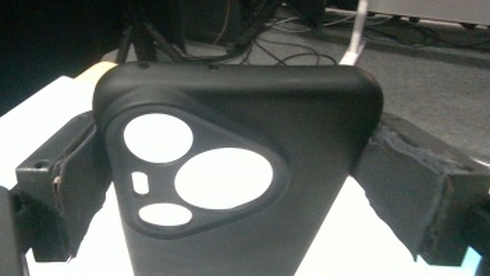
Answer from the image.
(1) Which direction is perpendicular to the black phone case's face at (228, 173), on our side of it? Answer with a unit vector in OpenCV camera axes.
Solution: (0.17, 0.59, -0.79)
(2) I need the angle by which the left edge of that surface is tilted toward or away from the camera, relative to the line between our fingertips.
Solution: toward by 3°
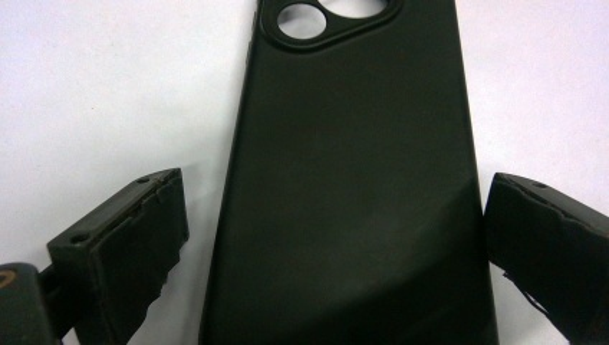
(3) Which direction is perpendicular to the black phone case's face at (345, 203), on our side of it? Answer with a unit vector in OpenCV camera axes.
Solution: (0.01, -0.29, -0.96)
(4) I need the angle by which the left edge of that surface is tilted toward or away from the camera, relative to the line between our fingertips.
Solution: 0°
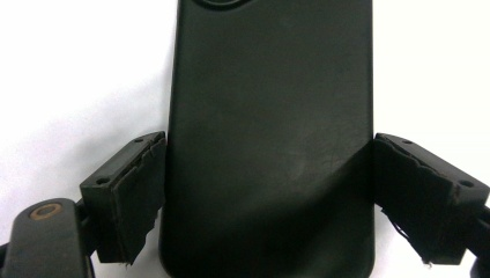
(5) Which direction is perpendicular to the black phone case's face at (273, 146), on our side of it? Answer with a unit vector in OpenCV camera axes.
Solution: (-0.03, -0.08, -1.00)
